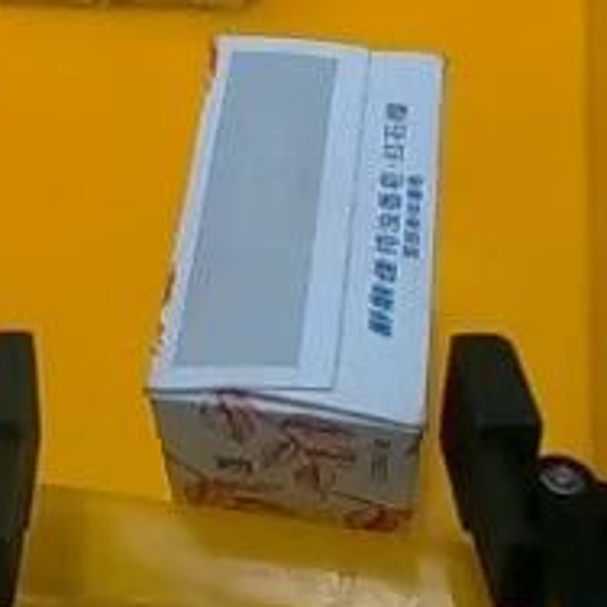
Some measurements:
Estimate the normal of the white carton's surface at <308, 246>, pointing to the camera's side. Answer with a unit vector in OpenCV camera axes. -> (-0.01, -0.49, -0.87)
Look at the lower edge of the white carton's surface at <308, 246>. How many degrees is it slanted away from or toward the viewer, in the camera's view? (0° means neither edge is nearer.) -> Toward the viewer by 32°
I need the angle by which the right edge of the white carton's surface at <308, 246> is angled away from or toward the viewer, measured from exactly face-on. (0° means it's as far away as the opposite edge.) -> 0°
